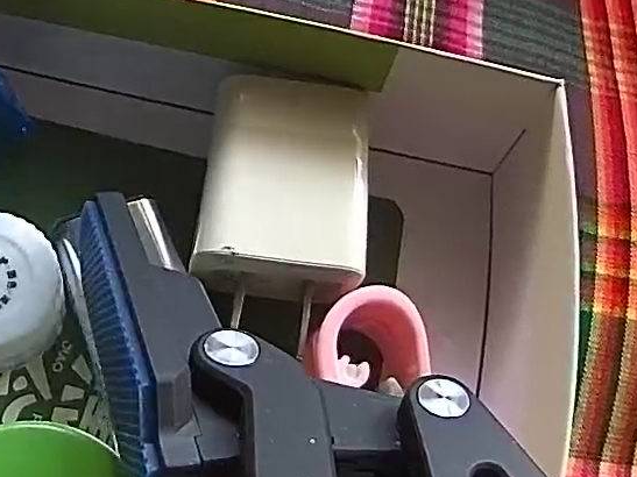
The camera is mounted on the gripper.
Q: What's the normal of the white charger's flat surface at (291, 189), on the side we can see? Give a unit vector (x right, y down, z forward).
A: (0.24, -0.38, -0.89)
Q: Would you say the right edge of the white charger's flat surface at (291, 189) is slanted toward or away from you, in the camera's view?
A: Away from me
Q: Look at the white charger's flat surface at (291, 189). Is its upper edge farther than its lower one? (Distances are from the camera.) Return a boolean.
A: True
